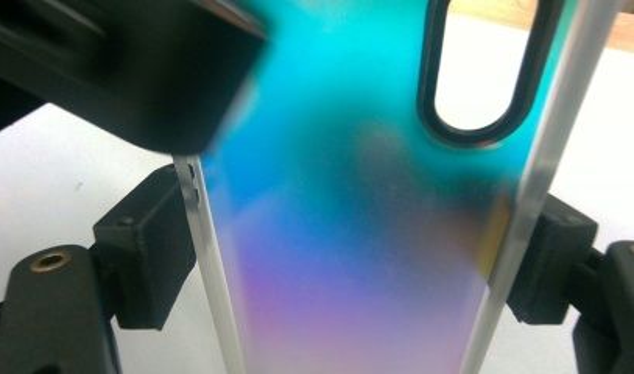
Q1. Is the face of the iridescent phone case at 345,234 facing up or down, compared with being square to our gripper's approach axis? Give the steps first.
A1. Normal (right, down, forward): x=-0.03, y=0.47, z=-0.88
Fingers: x=-0.04, y=-0.30, z=0.95
Result: Down

